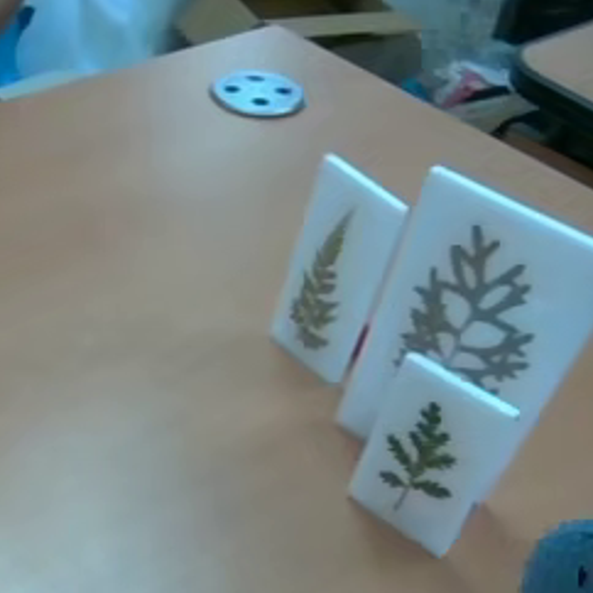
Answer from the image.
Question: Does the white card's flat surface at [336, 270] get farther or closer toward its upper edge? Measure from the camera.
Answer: closer

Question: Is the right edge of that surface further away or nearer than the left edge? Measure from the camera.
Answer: nearer

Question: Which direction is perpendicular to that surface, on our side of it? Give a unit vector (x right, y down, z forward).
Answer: (-0.64, 0.26, -0.72)

